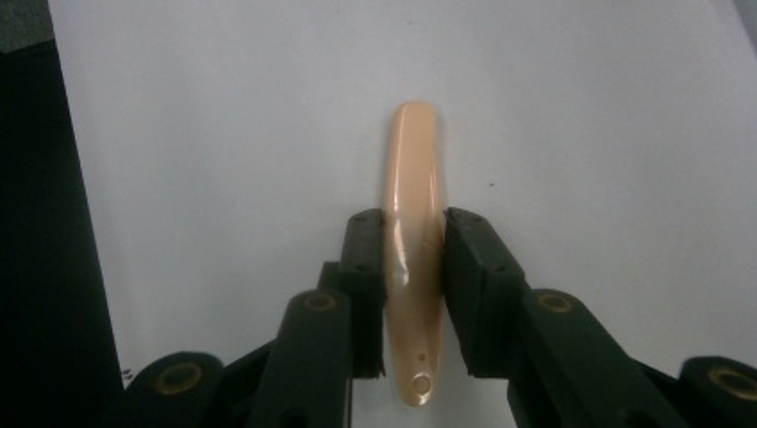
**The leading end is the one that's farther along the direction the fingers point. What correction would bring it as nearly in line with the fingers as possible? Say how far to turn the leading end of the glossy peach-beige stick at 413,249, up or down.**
turn it 67° down

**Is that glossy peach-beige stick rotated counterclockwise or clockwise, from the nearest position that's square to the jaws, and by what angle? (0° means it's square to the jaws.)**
0°

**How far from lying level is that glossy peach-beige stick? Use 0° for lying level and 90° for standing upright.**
1°

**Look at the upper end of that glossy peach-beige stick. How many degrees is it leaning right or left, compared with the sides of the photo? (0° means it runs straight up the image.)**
0°

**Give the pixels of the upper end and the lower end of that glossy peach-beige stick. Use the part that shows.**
412,102 and 413,405

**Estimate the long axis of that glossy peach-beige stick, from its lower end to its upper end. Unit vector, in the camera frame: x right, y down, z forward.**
[0.00, -1.00, 0.09]

